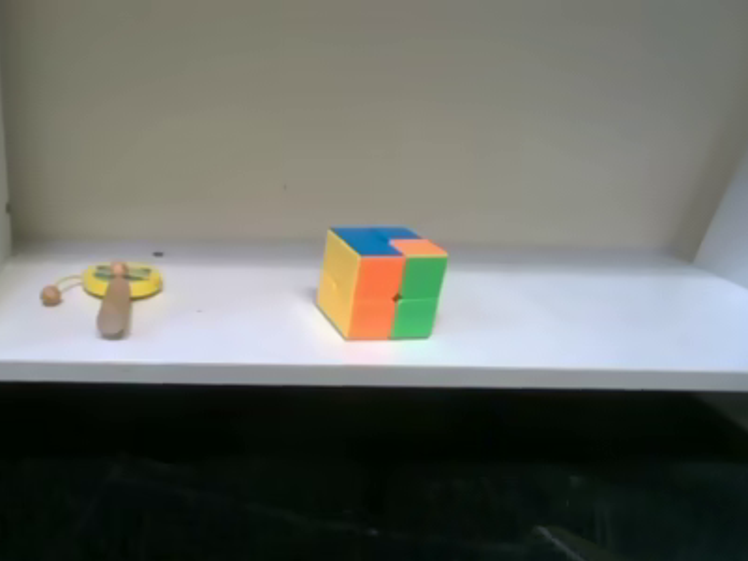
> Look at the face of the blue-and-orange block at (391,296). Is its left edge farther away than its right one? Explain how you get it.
Normal (right, down, forward): (0.37, 0.41, -0.83)
Result: No.
